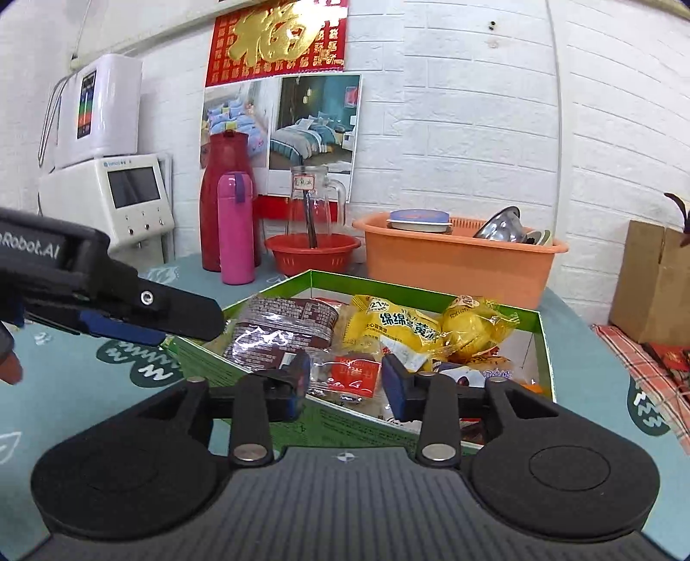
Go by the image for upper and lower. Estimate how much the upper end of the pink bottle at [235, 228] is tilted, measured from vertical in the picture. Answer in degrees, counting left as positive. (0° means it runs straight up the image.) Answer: 4
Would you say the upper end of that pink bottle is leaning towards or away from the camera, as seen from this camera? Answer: towards
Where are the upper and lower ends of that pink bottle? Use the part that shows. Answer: [232, 172] and [240, 284]
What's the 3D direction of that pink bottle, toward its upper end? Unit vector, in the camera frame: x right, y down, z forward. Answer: (0.00, -0.94, -0.34)
